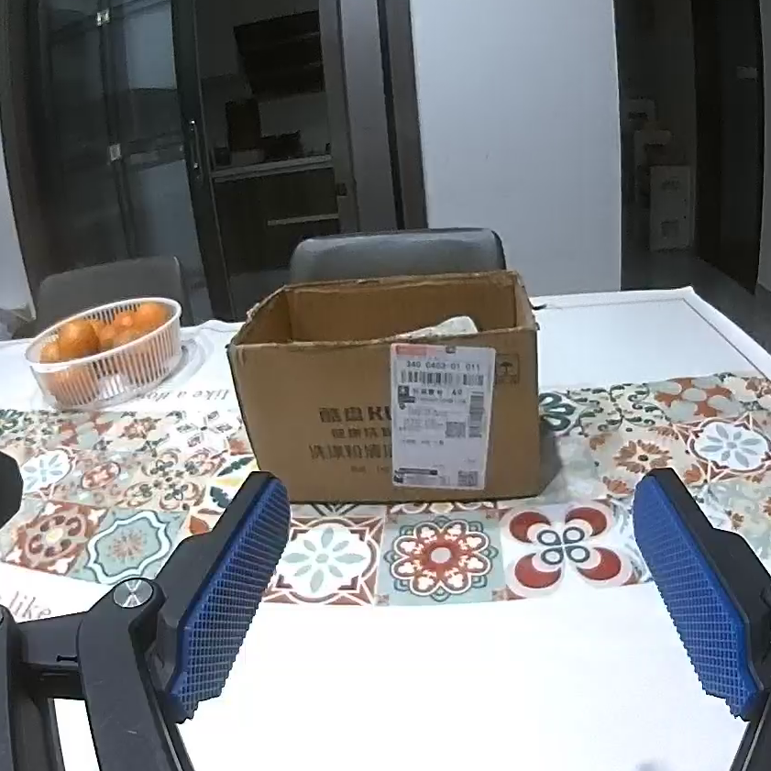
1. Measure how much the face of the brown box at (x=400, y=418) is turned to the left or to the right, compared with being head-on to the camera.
7 degrees to the left
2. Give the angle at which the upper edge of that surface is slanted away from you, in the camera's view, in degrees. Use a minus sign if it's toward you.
-32
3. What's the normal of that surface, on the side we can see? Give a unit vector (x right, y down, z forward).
(-0.13, 0.48, -0.87)
